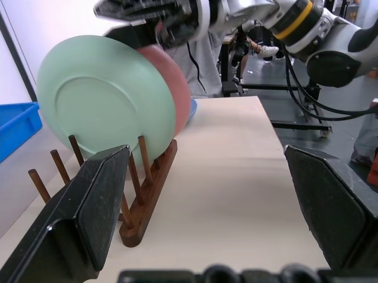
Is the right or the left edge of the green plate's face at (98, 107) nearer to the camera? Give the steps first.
Normal (right, down, forward): (-0.16, 0.53, -0.83)
Result: the right edge
